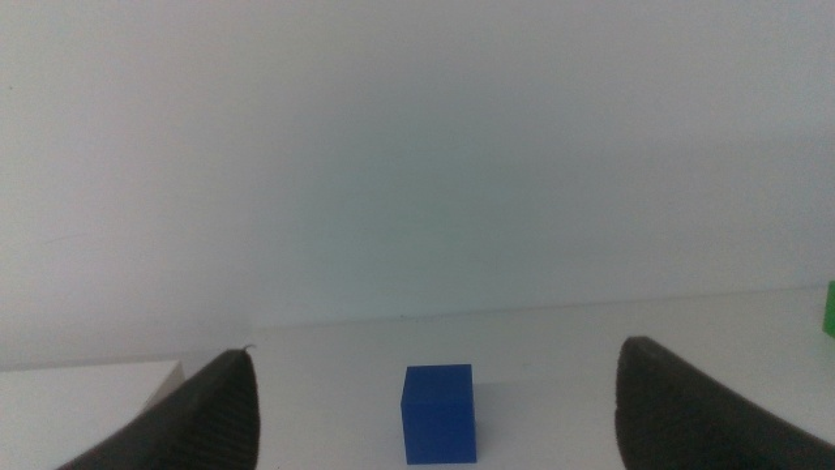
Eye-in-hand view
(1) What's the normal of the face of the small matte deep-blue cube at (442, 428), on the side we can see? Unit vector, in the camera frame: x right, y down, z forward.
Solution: (-0.05, 0.30, -0.95)
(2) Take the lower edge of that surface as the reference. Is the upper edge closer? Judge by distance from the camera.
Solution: Yes.
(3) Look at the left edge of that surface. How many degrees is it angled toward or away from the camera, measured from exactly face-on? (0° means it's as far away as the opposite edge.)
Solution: Away by 1 degree.
